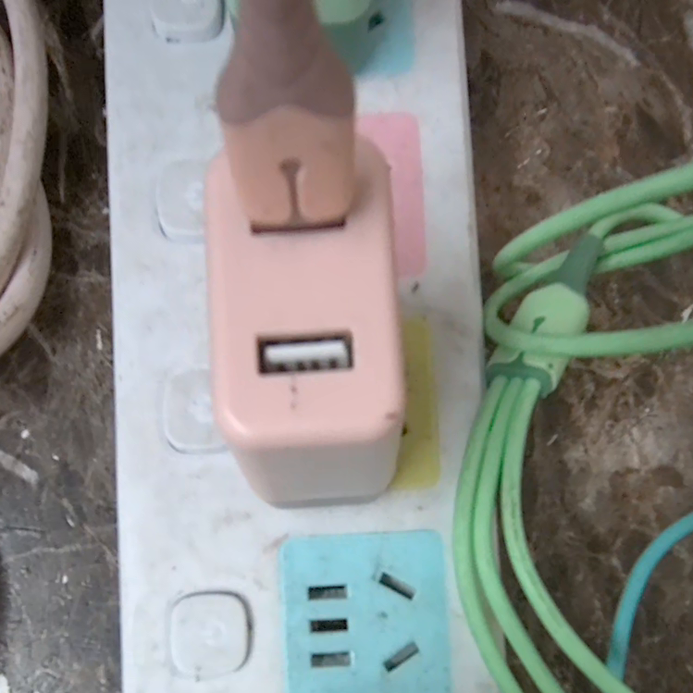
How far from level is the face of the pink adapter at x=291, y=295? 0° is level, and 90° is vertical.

2°

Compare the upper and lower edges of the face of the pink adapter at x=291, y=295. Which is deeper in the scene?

upper

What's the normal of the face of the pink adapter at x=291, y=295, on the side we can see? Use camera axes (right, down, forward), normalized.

[-0.01, -0.35, -0.94]

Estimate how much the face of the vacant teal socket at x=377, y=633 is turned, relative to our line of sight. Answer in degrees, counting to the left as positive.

-4

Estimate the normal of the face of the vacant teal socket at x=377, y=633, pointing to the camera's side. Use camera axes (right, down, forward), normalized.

[0.02, -0.36, -0.93]

